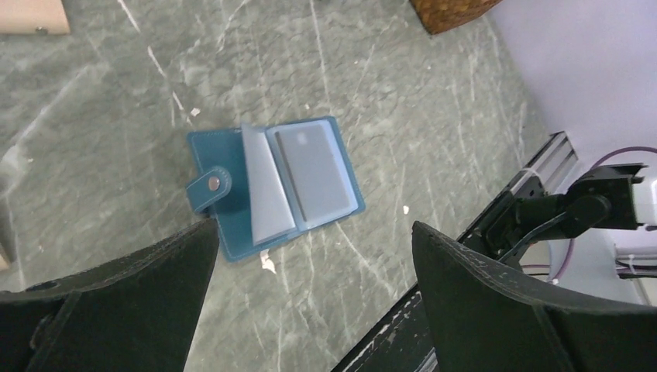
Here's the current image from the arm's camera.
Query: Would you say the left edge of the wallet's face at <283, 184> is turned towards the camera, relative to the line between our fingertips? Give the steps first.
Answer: Normal (right, down, forward): (0.58, -0.29, -0.76)
Line between the fingertips: (1.00, 0.01, 0.00)
Result: yes
